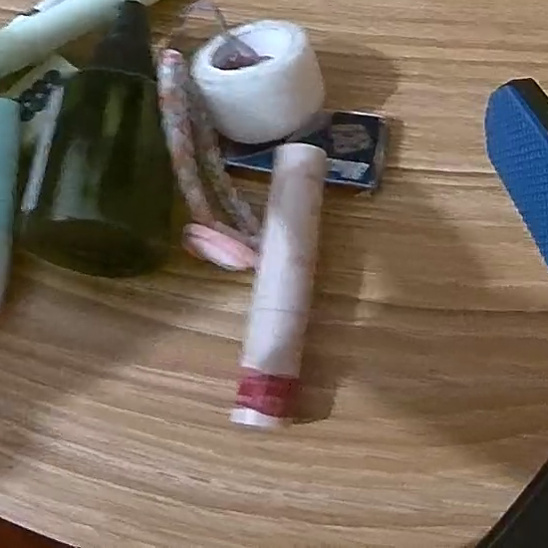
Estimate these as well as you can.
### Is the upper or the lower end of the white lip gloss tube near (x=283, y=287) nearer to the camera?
the lower end

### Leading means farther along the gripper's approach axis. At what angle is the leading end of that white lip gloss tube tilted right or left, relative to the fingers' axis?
right by 11°

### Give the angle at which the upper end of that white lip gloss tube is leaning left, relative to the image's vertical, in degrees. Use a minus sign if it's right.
-9

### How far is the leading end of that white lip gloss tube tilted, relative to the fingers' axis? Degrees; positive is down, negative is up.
-30

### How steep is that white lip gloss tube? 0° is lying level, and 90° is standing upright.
6°

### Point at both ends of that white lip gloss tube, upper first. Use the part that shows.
(x=303, y=144) and (x=259, y=427)

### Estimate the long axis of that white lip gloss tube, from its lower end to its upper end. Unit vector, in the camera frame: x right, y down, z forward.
(0.13, -0.97, 0.21)

